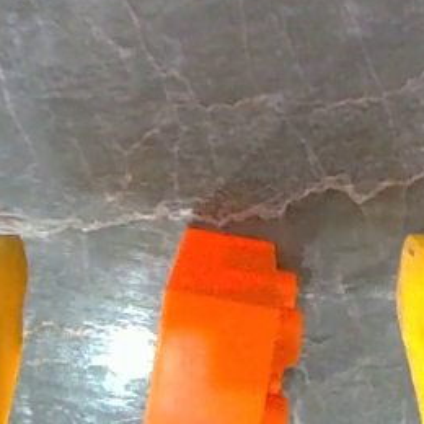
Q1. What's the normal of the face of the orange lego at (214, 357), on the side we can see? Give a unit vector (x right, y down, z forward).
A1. (-0.07, 0.26, -0.96)

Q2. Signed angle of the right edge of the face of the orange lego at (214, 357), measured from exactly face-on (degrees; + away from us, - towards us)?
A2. -5

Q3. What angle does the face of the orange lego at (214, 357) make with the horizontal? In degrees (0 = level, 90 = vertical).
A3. 2 degrees

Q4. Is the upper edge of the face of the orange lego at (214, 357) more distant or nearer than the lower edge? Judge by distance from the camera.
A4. Nearer

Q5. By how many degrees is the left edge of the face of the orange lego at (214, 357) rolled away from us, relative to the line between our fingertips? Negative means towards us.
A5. 4

